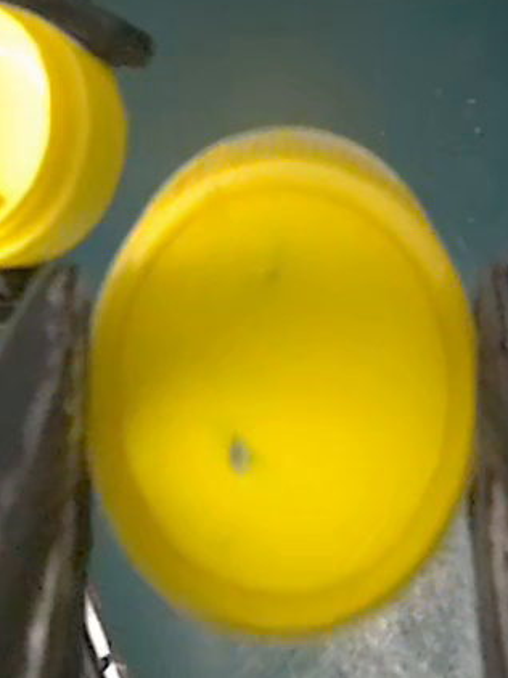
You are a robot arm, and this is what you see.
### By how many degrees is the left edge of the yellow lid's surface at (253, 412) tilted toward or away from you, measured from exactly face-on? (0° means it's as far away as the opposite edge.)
6° away from me

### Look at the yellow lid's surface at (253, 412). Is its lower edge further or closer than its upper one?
Further

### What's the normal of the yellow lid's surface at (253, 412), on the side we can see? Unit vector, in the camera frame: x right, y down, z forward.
x=-0.10, y=0.21, z=-0.97

